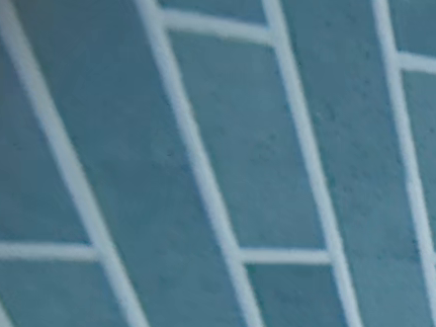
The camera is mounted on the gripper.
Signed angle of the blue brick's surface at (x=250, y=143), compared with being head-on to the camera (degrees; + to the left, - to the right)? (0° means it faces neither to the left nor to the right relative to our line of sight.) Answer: -8
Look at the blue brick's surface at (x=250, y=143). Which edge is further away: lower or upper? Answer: lower
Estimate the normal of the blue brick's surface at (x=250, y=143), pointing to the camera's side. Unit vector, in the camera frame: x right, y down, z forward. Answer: (0.11, 0.25, -0.96)
